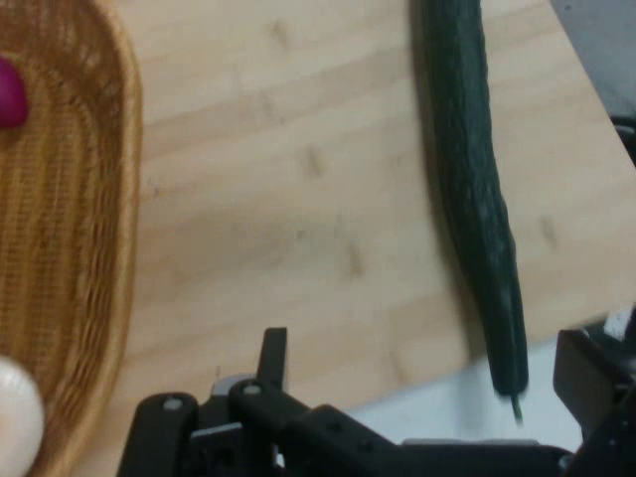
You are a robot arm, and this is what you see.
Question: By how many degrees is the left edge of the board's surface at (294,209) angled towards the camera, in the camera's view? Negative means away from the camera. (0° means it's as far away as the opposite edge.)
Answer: -2

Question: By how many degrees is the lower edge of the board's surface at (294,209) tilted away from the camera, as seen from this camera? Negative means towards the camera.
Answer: -18

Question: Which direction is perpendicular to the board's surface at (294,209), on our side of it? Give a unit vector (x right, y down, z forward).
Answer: (0.00, -0.27, -0.96)

